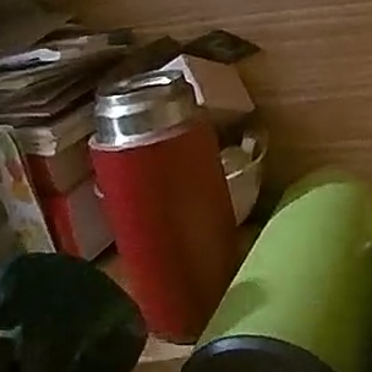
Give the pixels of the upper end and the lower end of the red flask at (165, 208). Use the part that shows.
(141, 75) and (194, 341)
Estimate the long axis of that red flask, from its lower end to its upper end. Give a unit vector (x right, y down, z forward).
[-0.18, -0.95, -0.26]
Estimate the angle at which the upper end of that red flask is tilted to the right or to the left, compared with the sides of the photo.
11 degrees left
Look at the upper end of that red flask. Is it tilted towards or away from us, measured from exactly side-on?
towards
